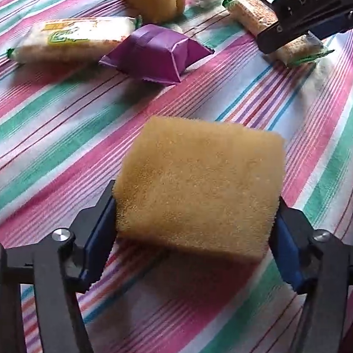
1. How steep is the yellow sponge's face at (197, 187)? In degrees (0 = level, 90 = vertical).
12°.
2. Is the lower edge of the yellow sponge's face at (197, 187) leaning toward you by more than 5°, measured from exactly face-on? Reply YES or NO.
YES
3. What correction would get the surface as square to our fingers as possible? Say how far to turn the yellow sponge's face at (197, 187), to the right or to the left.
Turn it 7° to the right.
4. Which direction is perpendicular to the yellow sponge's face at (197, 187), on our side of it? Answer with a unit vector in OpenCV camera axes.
x=-0.12, y=-0.27, z=-0.95
